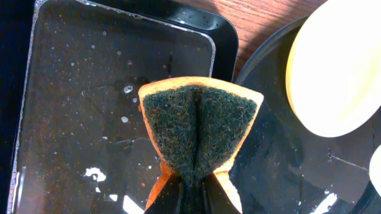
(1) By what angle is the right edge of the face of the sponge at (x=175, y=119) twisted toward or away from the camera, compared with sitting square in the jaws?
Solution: away by 2°
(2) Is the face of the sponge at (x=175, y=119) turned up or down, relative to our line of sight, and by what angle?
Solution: down by 10°
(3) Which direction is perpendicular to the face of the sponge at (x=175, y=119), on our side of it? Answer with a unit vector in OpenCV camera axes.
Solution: (0.02, 0.11, -0.99)
